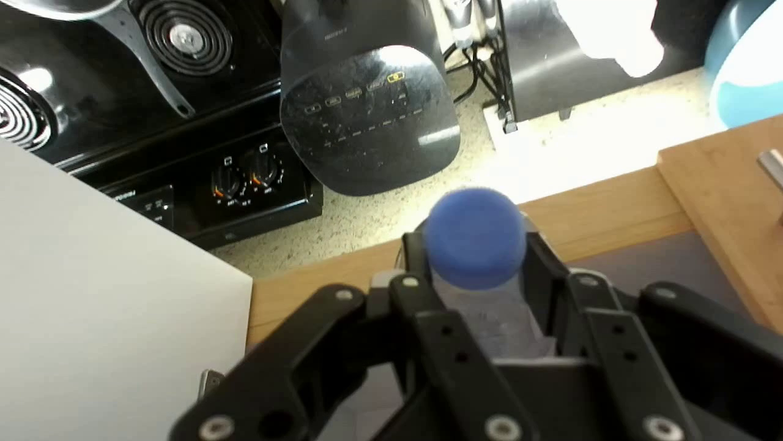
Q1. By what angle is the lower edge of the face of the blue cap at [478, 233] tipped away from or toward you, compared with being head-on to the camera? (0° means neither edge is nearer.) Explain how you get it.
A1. Normal (right, down, forward): [-0.12, -0.35, -0.93]
Result: Toward me by 19 degrees

